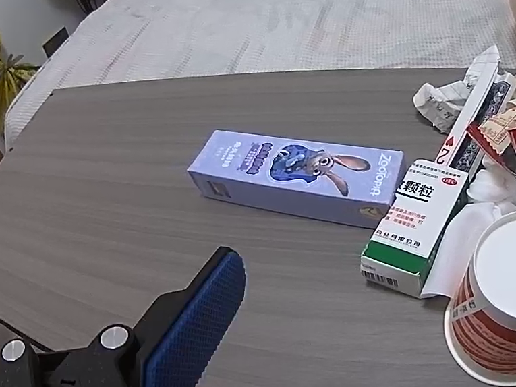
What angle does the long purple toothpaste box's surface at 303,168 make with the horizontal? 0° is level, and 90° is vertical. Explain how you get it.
Normal (right, down, forward): (-0.32, -0.60, -0.73)
Up: (-0.31, -0.60, -0.73)
Result: 0°
